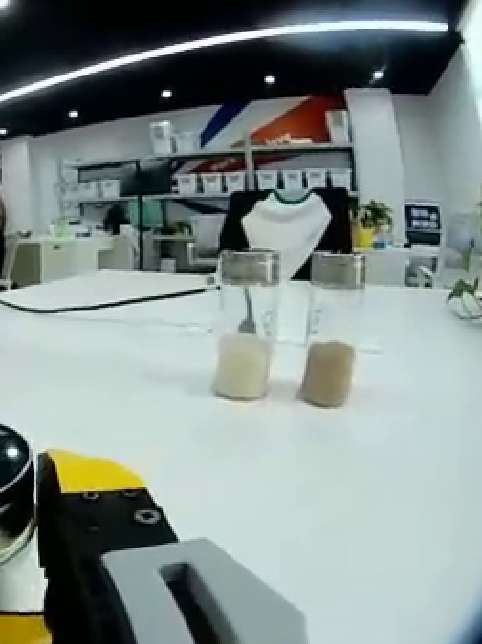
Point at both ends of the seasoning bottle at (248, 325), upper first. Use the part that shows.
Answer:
(248, 251) and (240, 399)
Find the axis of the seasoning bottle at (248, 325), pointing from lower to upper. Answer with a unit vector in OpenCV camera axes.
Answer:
[0.03, -0.98, -0.21]
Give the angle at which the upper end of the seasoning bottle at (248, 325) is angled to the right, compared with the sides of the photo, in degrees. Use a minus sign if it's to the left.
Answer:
3
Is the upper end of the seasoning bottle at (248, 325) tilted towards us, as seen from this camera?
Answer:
yes
